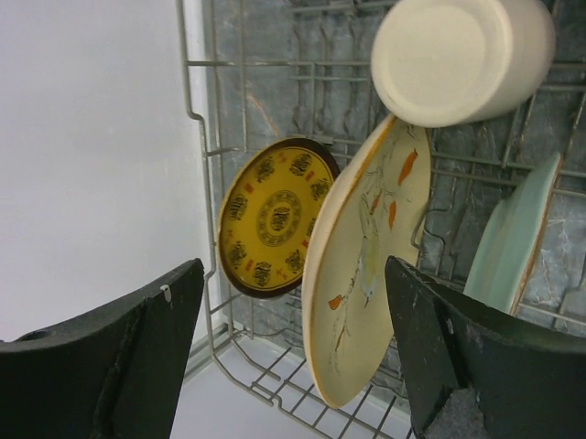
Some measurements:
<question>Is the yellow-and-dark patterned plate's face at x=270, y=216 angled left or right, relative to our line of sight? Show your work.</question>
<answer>Normal (right, down, forward): x=0.68, y=0.29, z=-0.67
Result: Right</answer>
